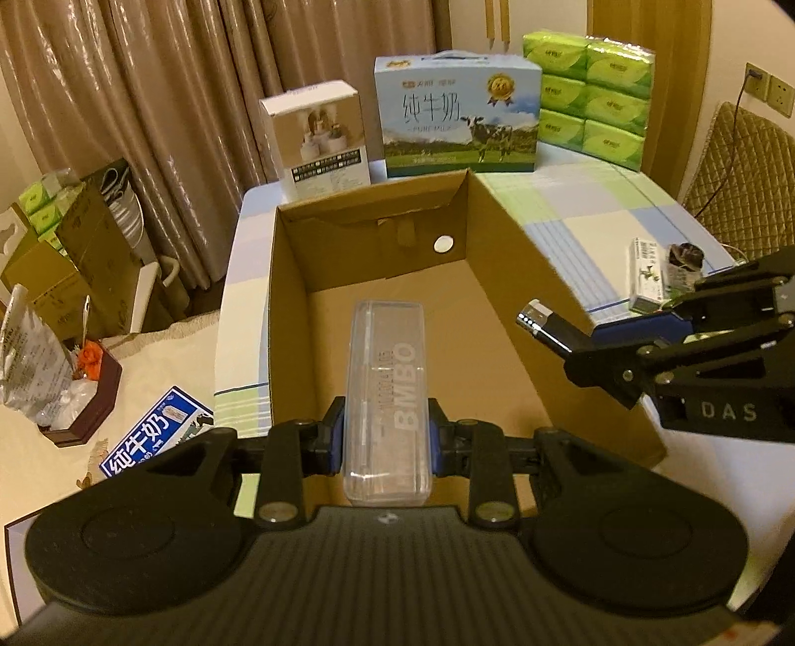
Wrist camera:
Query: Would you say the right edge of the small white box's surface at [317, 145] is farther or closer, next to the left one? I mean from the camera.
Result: farther
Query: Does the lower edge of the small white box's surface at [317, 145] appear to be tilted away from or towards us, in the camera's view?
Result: away from us
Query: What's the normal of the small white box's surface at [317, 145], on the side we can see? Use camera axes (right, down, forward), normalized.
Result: [0.42, 0.67, -0.62]
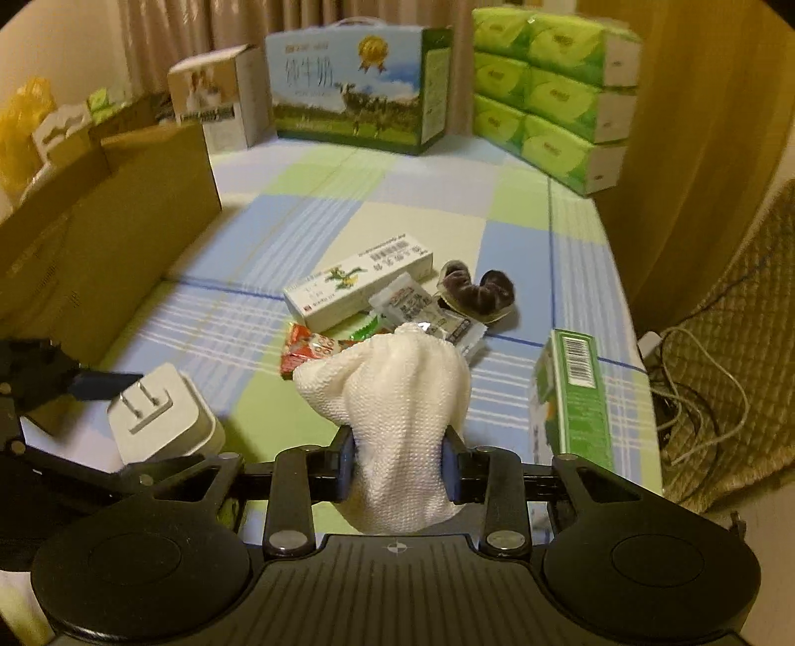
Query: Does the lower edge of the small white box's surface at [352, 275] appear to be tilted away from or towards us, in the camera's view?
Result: towards us
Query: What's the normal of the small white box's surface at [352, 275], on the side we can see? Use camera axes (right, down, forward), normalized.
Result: [0.01, -0.66, -0.75]
